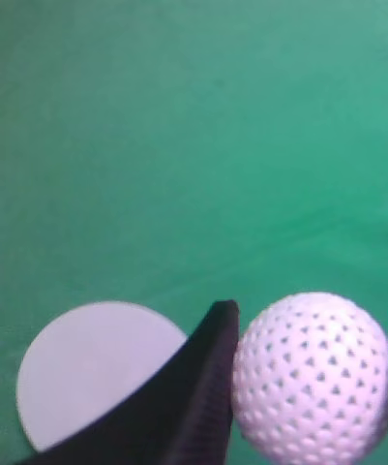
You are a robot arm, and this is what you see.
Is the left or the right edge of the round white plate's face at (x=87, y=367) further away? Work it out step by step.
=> Normal (right, down, forward): x=-0.28, y=0.05, z=-0.96
Result: left
